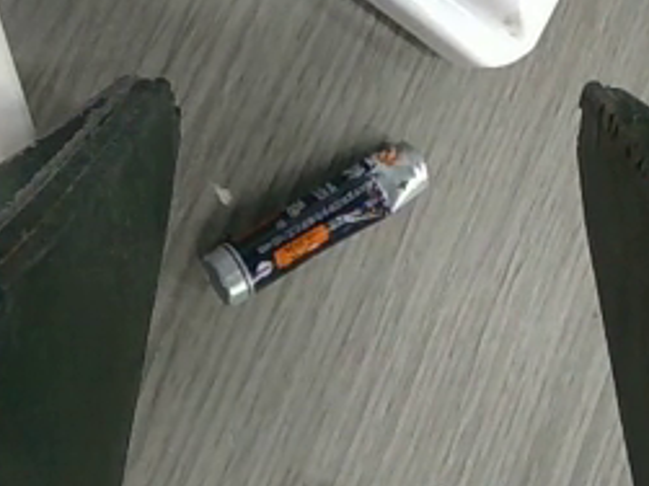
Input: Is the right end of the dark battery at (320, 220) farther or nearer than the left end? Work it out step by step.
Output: Ends: right (423, 158); left (212, 284)
Axis, left to right (right, down, forward): [0.80, -0.48, 0.35]
Result: Farther.
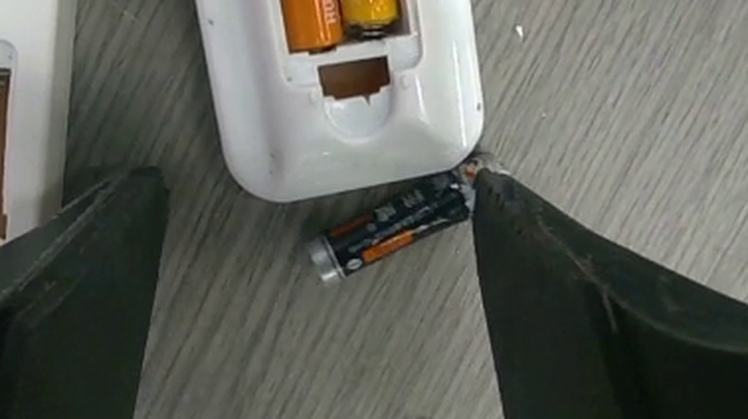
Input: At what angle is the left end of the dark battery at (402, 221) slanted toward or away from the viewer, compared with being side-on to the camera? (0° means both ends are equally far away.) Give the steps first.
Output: Ends: left (314, 266); right (490, 175)
Axis, right to left (right, down, forward): [-0.89, 0.46, -0.02]
Result: 3 deg toward the viewer.
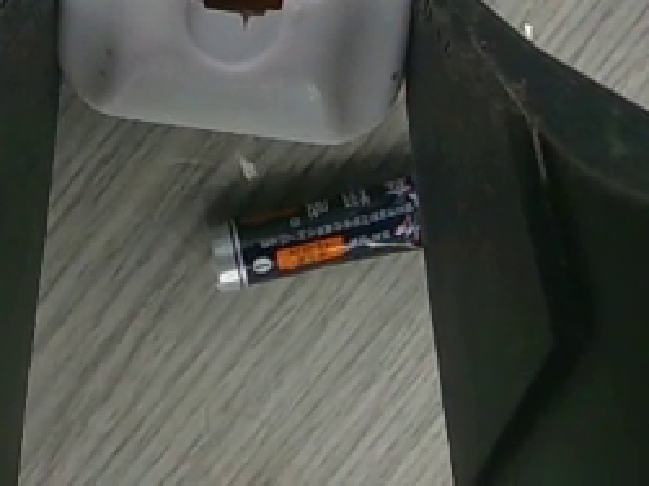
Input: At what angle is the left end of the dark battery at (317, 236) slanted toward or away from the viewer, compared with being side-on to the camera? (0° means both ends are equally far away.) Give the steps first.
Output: Ends: left (213, 261); right (420, 212)
Axis, right to left (right, down, forward): [-0.96, 0.23, -0.13]
Result: 7 deg toward the viewer.
